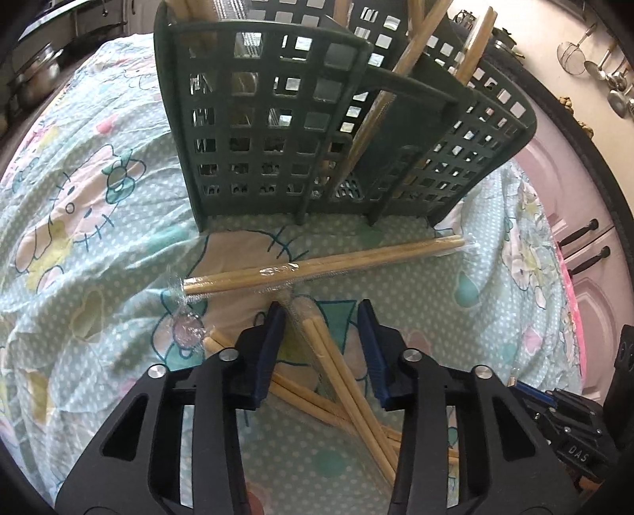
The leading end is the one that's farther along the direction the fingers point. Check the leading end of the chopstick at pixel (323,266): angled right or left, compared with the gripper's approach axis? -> right
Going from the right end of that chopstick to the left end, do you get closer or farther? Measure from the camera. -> closer
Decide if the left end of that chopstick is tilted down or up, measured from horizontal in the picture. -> down
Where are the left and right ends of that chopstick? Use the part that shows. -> (183,288) and (463,240)
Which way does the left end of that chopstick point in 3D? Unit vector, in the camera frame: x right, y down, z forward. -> [-0.93, 0.15, -0.33]
